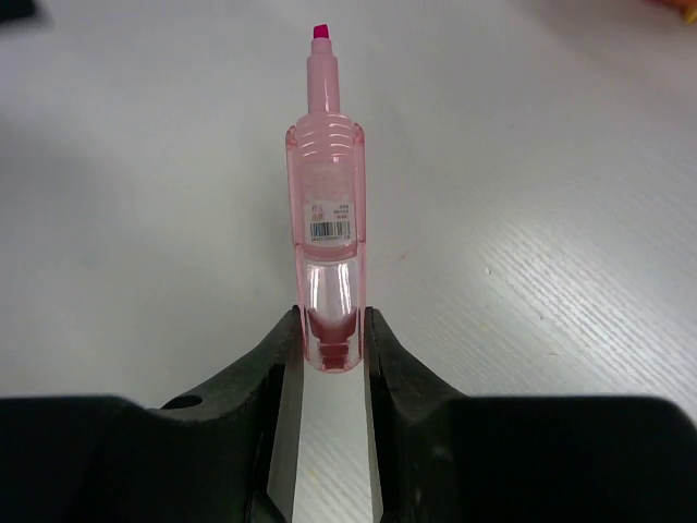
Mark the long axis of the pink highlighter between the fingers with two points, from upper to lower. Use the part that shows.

(322, 25) and (333, 372)

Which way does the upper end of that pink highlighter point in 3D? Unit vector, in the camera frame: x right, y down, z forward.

[-0.04, -1.00, 0.08]

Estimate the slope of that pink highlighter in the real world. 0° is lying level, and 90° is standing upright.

3 deg

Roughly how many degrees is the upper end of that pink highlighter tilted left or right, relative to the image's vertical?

left by 2 deg

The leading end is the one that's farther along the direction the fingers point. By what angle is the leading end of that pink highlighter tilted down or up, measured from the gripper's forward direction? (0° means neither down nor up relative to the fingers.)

up by 36 deg

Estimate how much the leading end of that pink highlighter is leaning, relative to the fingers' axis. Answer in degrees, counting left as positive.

2

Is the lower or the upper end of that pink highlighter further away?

upper

